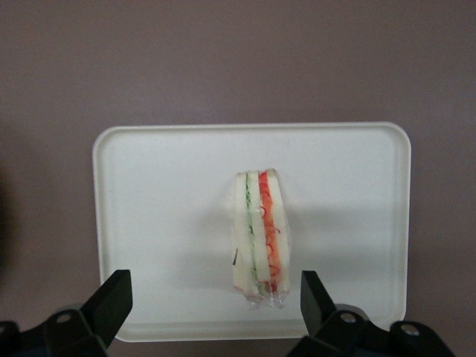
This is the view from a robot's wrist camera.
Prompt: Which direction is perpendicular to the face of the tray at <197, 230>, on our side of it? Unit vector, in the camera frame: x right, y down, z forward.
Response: (0.00, 0.06, -1.00)

